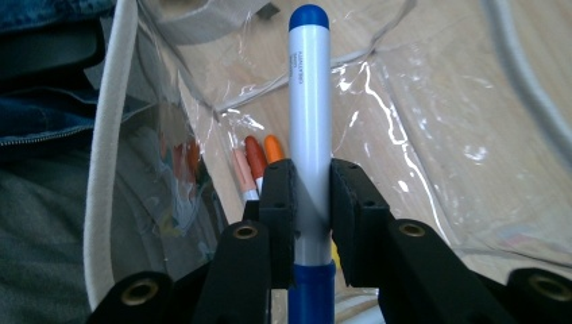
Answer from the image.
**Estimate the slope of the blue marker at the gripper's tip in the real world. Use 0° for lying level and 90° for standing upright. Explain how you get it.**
Ends: lower x=315, y=323; upper x=309, y=5
Axis, upper to lower (right, down, forward): [0.00, 0.99, -0.14]
Up: [0.00, -0.18, -0.98]
Result: 2°

